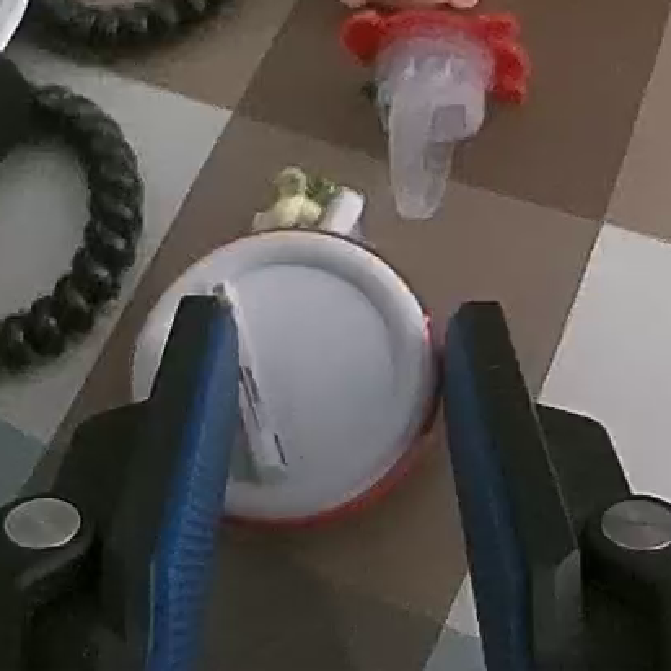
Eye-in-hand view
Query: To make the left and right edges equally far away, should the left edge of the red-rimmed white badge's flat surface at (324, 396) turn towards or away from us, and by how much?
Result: Turn it towards us by 8°
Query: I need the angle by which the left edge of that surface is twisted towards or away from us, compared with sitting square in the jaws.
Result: Away from us by 7°
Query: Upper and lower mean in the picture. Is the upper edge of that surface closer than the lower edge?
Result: No
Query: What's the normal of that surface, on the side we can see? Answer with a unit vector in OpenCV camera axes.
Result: [-0.13, -0.21, -0.97]
